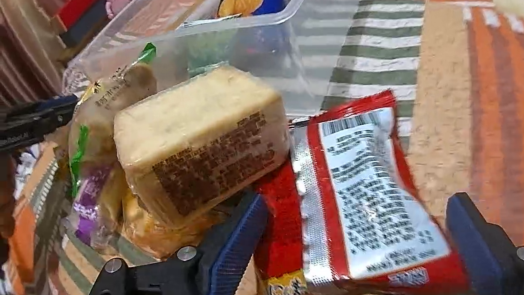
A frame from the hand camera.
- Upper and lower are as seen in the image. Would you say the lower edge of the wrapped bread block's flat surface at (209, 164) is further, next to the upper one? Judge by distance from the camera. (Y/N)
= Y
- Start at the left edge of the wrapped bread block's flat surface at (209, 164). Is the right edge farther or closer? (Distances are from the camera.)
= farther
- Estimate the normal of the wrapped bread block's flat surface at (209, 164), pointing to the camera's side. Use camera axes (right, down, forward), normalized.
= (0.49, 0.39, -0.78)
